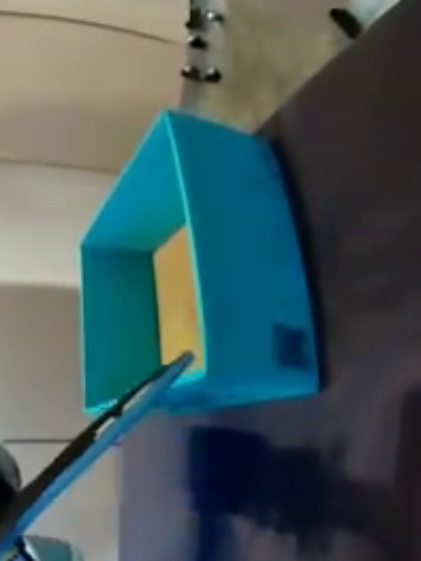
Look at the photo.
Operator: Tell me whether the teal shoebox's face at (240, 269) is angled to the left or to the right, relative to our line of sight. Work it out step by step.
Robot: Normal (right, down, forward): [0.53, -0.36, -0.77]
Result: To the right.
